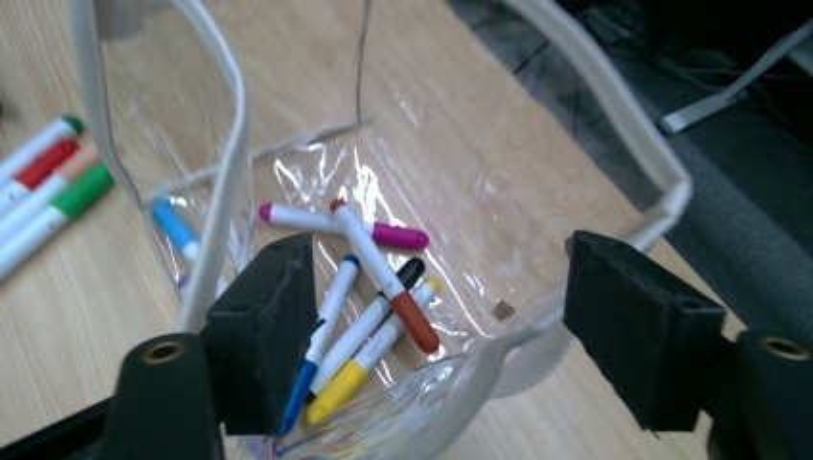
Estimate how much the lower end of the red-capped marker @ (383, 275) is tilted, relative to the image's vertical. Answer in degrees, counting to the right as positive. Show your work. Ends: lower (433, 352); upper (334, 200)
Result: 33
